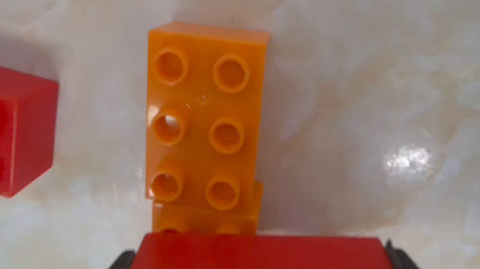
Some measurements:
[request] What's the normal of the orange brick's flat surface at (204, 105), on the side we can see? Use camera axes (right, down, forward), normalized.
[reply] (-0.12, 0.33, -0.94)
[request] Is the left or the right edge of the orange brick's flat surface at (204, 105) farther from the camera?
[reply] The left edge
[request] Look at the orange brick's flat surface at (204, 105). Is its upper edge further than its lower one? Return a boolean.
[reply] False
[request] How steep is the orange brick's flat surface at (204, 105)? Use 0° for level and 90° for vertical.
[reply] 4 degrees
